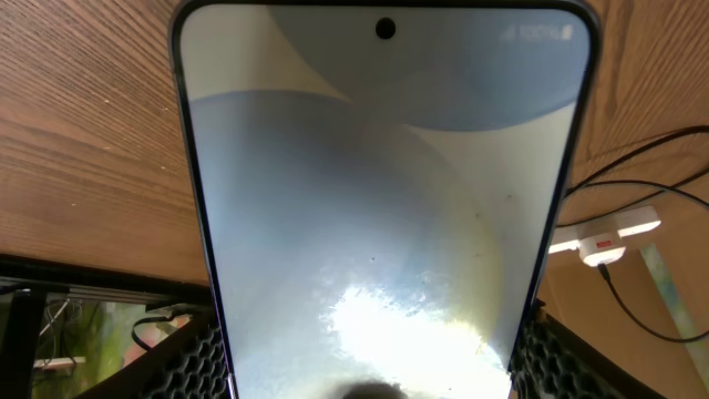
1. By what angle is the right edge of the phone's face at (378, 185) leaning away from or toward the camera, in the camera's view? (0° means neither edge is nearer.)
3° away from the camera
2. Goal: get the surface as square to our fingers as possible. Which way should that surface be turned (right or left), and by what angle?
0°
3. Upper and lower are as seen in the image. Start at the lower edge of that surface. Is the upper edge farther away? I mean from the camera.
no
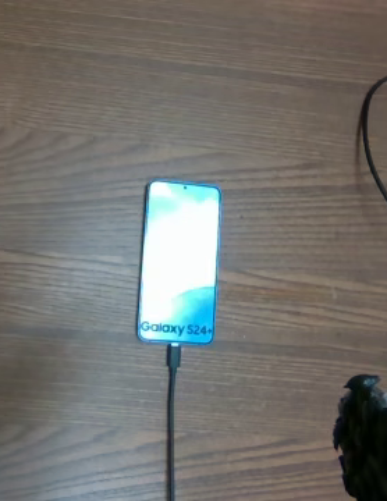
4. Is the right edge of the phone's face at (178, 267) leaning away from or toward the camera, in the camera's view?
away from the camera
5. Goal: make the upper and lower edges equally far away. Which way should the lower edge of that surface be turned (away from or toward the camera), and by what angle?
turn it 4° away from the camera
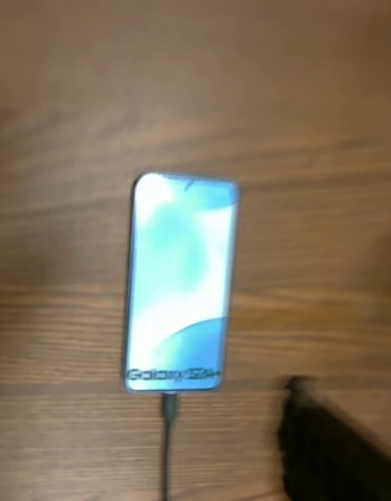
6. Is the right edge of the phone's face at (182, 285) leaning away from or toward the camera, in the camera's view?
away from the camera
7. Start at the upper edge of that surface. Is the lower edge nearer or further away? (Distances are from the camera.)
further away
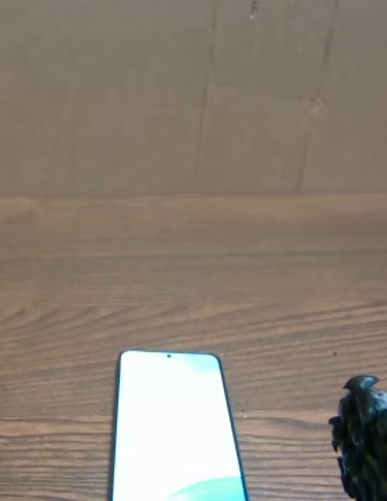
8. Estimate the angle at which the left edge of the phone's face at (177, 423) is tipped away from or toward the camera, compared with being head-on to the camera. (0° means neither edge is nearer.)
8° toward the camera
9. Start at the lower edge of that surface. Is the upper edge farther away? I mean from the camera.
yes
